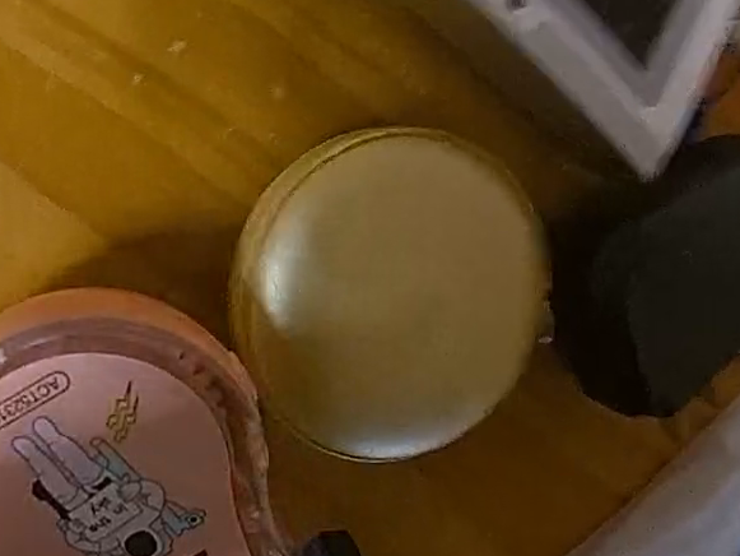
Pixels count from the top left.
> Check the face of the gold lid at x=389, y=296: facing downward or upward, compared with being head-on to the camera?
Down.
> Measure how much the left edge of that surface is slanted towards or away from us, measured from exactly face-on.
Towards by 26 degrees.
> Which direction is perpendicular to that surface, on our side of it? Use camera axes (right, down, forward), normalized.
x=0.40, y=0.19, z=-0.90
